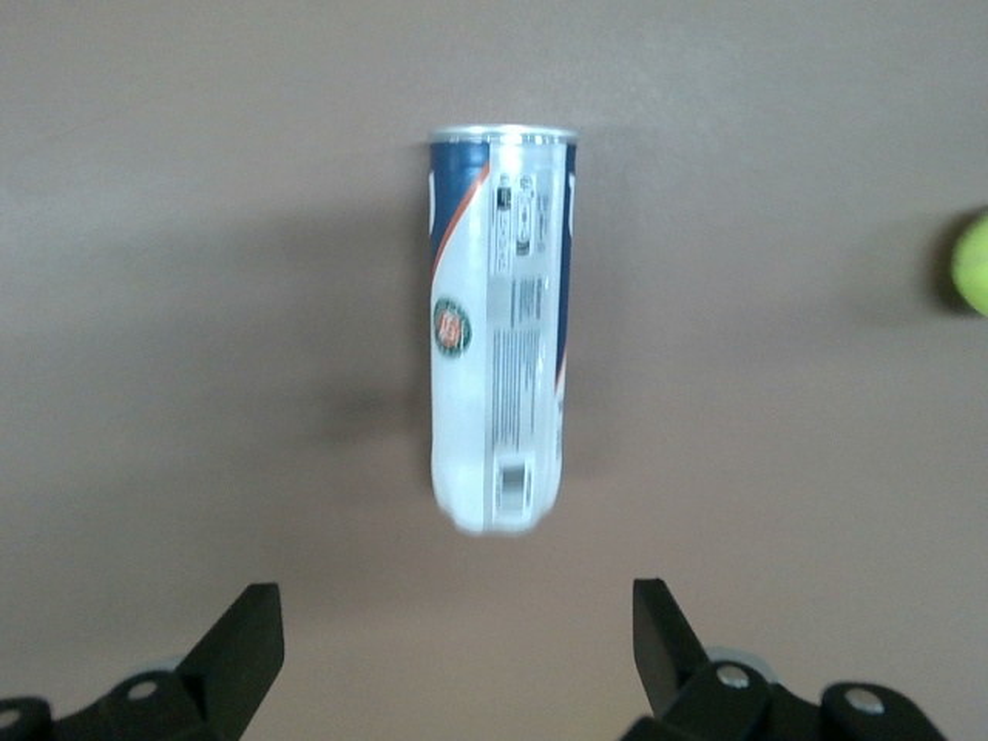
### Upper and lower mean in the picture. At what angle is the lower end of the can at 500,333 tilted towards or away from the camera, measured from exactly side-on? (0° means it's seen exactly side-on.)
Away by 16 degrees.

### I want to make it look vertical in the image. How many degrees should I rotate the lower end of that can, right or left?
Turn it right by 2 degrees.

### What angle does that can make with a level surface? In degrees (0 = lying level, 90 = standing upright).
0 degrees.

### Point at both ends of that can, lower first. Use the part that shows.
492,533 and 509,125

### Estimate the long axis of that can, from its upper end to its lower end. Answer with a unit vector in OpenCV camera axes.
[-0.04, 0.95, 0.31]

